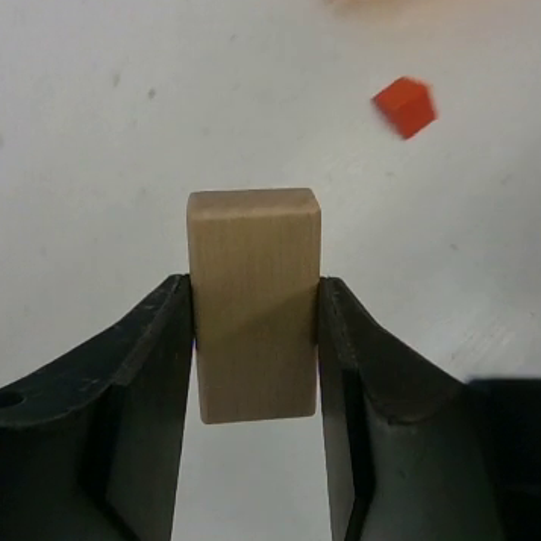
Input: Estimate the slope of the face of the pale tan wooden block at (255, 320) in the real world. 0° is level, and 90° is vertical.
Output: 37°.
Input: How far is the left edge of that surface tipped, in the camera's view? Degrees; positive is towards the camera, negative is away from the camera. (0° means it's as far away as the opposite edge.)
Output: 1
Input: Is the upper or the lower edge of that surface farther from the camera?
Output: The lower edge.
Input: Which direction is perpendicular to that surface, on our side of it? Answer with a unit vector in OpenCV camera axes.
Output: (0.03, 0.49, -0.87)
